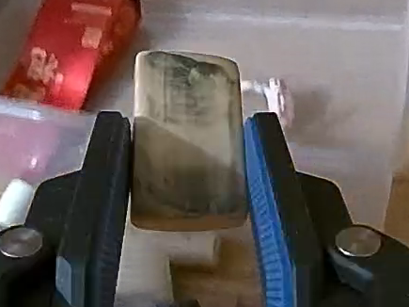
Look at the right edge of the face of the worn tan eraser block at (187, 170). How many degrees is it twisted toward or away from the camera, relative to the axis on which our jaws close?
away by 10°

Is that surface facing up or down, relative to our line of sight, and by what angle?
up by 18°

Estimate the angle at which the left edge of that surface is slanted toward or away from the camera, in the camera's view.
toward by 12°

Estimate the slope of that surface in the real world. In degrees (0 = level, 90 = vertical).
30°

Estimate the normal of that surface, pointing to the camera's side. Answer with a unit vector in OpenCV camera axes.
x=0.22, y=-0.33, z=-0.92

